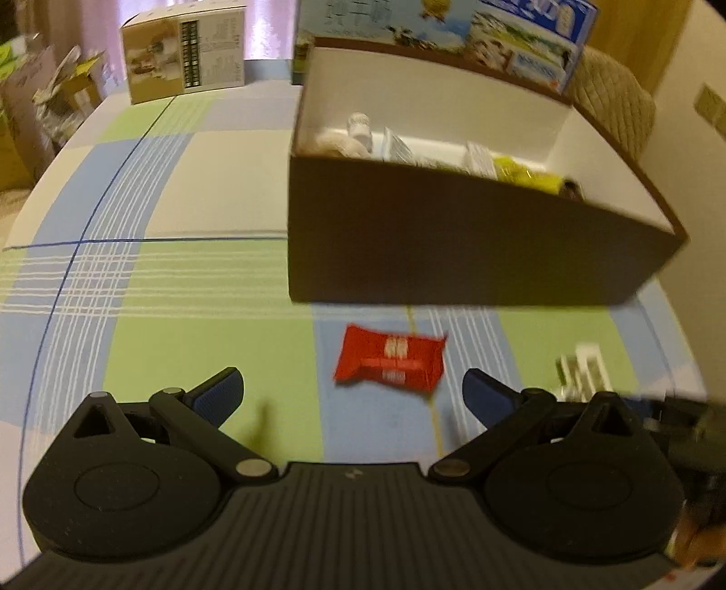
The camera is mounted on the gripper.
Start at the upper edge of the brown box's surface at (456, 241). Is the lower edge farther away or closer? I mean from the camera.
farther away
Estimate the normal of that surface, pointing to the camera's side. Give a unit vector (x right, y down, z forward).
x=0.06, y=0.84, z=-0.54
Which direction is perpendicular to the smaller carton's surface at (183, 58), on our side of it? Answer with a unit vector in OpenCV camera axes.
x=0.32, y=0.83, z=-0.47
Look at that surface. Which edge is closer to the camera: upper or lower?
the upper edge
